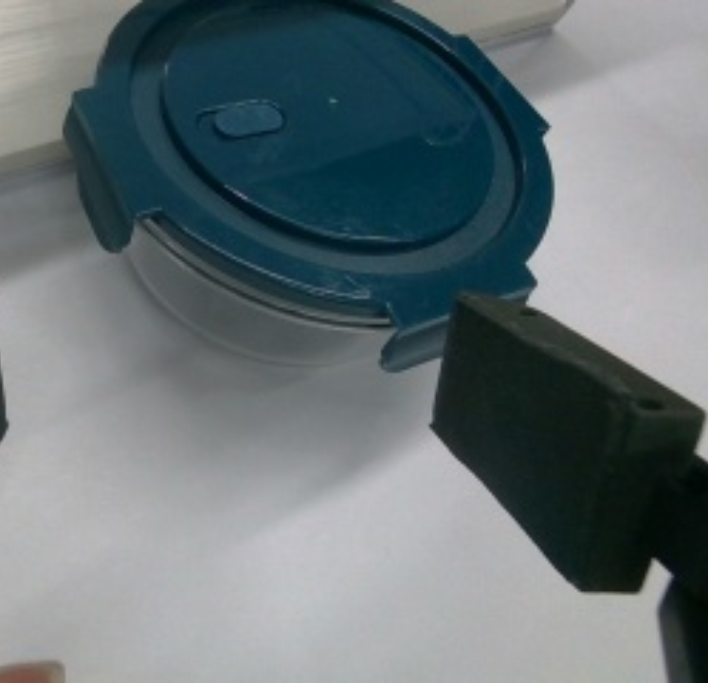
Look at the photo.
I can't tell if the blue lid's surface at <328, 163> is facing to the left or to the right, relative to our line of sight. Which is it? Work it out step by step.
Normal (right, down, forward): [0.40, -0.47, -0.79]
Result: right
